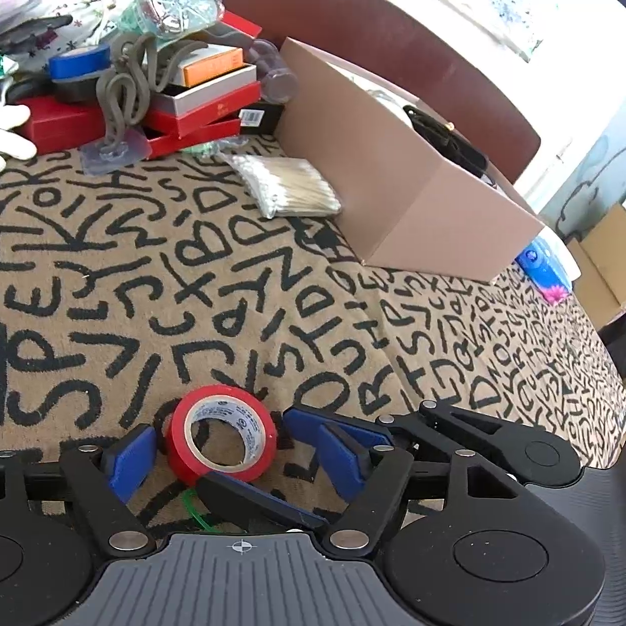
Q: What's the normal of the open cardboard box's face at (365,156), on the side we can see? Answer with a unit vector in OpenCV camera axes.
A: [-0.79, 0.04, -0.61]
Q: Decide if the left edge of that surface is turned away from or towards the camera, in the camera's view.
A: away
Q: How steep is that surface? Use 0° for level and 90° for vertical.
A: 89°
